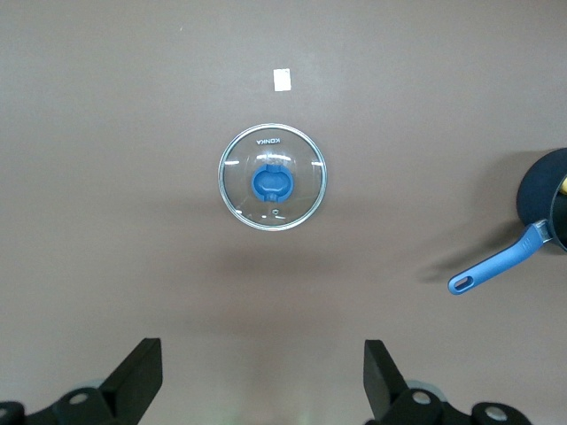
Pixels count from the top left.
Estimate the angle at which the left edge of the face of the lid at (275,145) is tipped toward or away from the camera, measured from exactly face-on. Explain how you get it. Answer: Normal (right, down, forward): [0.01, 0.23, -0.97]
Result: Away from the camera by 1 degree.
